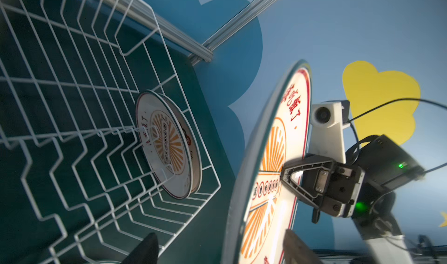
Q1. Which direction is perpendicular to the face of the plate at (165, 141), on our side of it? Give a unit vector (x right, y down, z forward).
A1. (-0.63, 0.30, -0.72)

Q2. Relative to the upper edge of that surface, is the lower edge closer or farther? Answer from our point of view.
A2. farther

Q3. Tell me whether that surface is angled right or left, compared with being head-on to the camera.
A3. left

